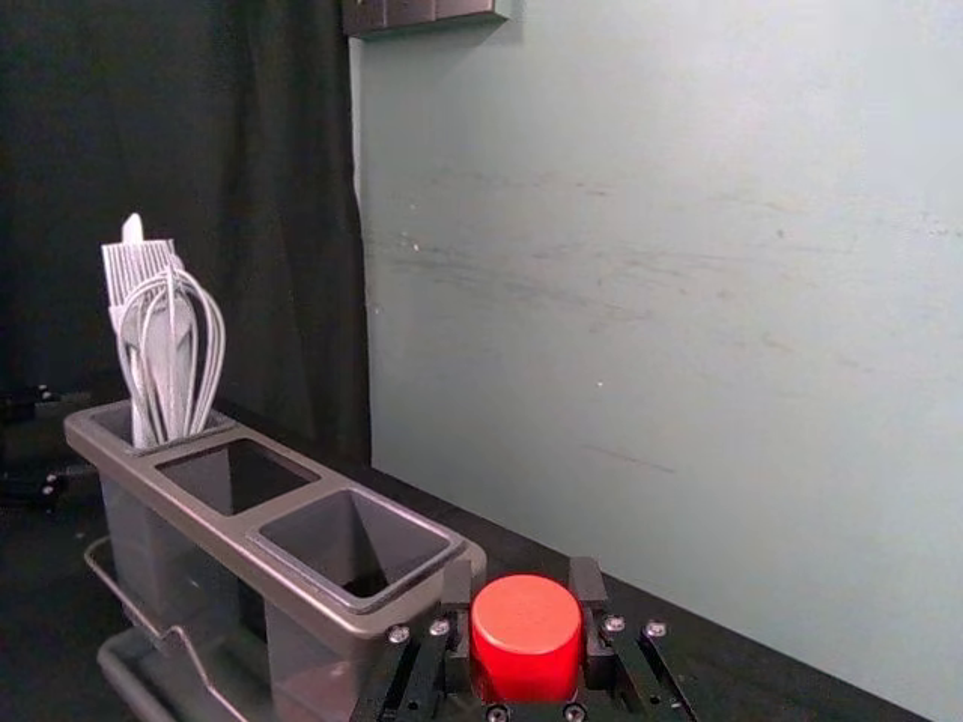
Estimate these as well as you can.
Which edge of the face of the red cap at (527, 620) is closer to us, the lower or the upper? Lower
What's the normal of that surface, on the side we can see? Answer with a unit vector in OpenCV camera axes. (-0.02, -0.95, -0.30)
